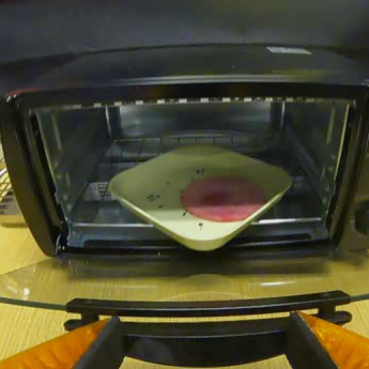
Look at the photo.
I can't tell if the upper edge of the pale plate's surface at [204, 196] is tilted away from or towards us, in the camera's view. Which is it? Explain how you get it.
Normal (right, down, forward): [-0.06, -0.81, -0.58]
Result: away
